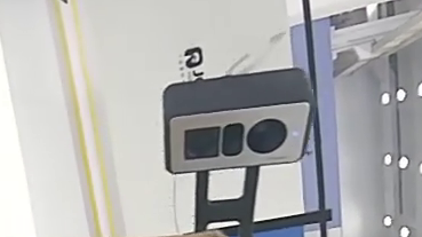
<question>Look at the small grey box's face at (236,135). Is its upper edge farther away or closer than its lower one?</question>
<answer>closer</answer>
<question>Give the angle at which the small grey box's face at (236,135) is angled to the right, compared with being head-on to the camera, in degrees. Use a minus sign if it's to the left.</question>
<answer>8</answer>
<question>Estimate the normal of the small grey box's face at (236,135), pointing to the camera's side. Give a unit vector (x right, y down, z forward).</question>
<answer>[0.09, 0.49, -0.87]</answer>
